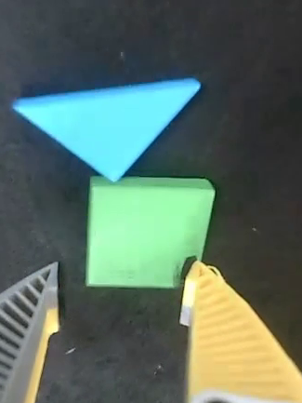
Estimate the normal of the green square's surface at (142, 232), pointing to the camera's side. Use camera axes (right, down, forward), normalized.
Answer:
x=0.13, y=0.48, z=-0.87
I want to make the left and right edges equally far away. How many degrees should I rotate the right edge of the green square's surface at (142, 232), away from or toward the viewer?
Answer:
Turn it toward the viewer by 8°.
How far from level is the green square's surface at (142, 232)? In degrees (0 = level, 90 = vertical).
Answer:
2°.
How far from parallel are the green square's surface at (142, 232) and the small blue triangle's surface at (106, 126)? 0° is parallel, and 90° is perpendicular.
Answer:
1°.
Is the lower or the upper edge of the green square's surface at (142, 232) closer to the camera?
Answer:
The upper edge.
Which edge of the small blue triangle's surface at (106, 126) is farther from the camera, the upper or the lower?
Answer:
The lower edge.
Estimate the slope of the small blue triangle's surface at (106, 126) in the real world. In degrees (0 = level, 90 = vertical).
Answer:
3°.
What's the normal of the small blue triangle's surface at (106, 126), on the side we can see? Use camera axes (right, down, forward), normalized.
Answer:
x=0.11, y=0.50, z=-0.86
